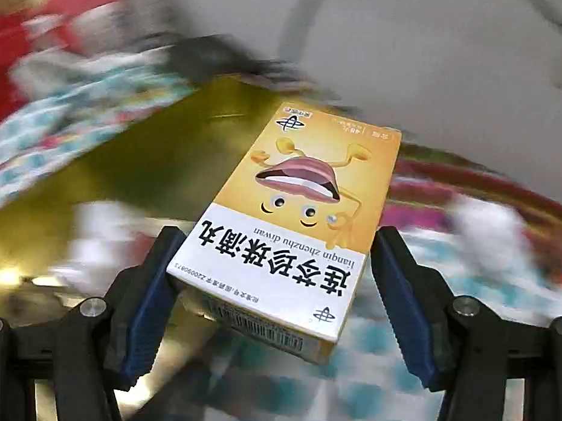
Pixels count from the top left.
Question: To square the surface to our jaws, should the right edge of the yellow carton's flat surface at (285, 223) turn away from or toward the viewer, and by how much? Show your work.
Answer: Normal (right, down, forward): x=0.09, y=-0.56, z=-0.82
Line between the fingertips: x=1.00, y=0.00, z=0.01
Result: Turn it 4° toward the viewer

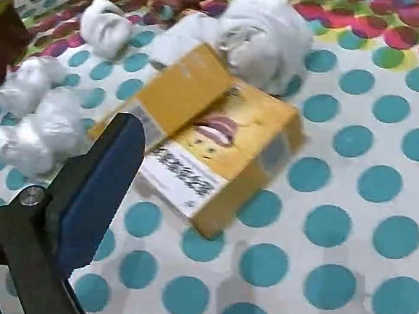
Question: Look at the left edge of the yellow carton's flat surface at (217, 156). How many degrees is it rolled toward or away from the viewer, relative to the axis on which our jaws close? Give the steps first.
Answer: Normal (right, down, forward): x=-0.26, y=-0.54, z=-0.80
Line between the fingertips: x=0.98, y=0.04, z=-0.20
Result: 7° away

